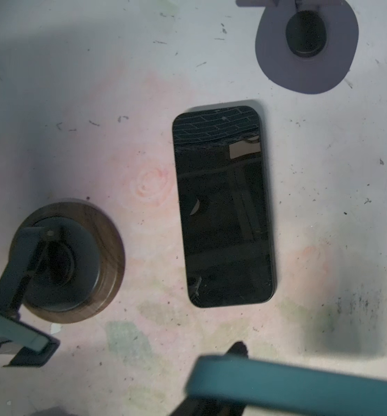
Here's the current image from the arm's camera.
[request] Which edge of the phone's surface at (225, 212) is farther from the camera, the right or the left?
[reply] Left
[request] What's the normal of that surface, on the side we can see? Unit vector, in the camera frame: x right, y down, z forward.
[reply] [-0.54, -0.03, -0.84]
